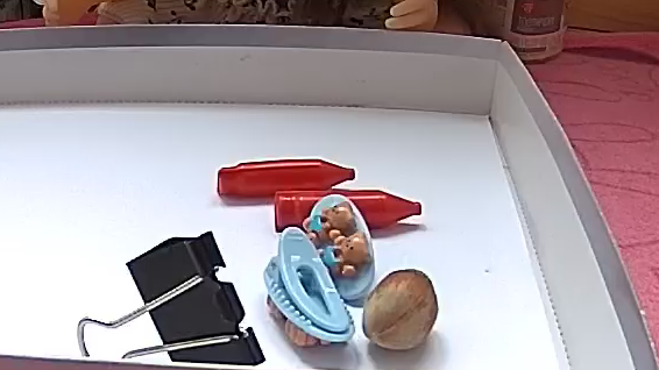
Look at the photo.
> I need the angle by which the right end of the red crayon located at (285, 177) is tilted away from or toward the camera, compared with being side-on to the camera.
10 degrees away
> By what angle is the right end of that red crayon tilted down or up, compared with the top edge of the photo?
4 degrees up
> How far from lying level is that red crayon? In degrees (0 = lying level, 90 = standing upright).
0 degrees
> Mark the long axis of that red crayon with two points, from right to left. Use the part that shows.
(354, 173) and (216, 181)
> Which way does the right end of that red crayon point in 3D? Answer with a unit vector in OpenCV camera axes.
x=0.97, y=-0.06, z=0.22
